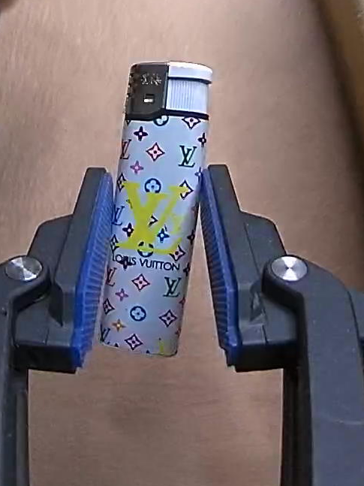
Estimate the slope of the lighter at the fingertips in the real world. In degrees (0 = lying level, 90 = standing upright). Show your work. Ends: lower [138, 353]; upper [173, 61]
Axis, upper to lower (right, down, forward): (-0.11, 0.99, 0.00)
Up: (-0.16, -0.06, -0.99)
Result: 2 degrees
